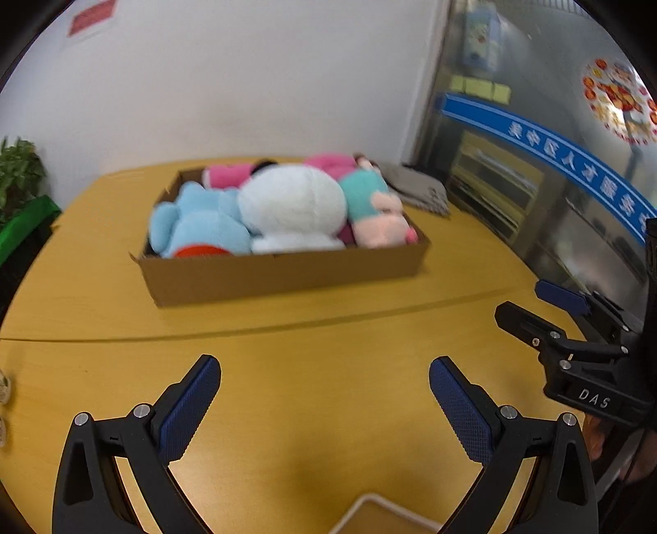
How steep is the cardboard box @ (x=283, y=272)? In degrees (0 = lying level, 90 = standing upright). 1 degree.
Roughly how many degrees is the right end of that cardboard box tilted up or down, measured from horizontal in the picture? Up by 6 degrees.
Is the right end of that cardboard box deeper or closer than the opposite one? Deeper.
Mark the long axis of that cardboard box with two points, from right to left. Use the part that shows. (x=431, y=259) and (x=137, y=290)
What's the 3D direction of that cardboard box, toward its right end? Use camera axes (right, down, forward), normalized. [0.92, -0.09, 0.39]
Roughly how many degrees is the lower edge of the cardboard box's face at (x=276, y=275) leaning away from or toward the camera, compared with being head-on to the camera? Away from the camera by 46 degrees.
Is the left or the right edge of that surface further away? The right edge.
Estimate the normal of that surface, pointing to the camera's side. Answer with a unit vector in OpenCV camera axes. [0.34, 0.69, -0.64]
